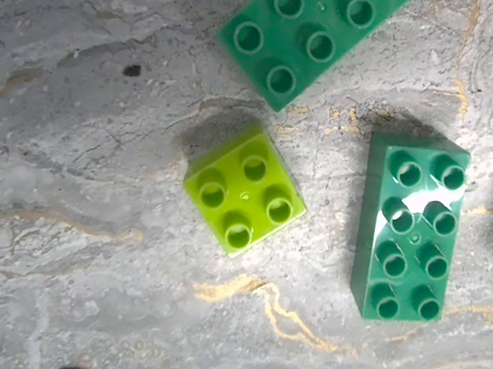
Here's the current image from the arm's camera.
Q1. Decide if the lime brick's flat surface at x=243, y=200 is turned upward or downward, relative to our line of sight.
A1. down

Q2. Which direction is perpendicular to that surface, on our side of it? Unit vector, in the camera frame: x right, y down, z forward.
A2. (0.00, 0.28, -0.96)

